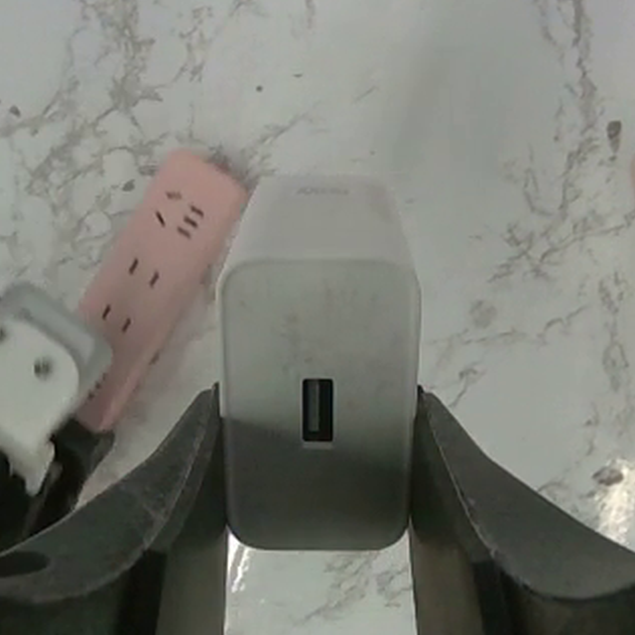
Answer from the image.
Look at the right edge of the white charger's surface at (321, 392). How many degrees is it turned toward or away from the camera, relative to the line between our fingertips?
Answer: 1 deg away
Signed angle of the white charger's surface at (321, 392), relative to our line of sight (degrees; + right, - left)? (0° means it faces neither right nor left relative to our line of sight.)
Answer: 0
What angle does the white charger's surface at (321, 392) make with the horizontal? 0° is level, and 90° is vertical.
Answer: 31 deg
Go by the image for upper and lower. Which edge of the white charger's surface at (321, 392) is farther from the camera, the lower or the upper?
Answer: lower
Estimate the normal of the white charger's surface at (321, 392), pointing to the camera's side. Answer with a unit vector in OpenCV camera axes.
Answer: [0.00, 0.41, -0.91]
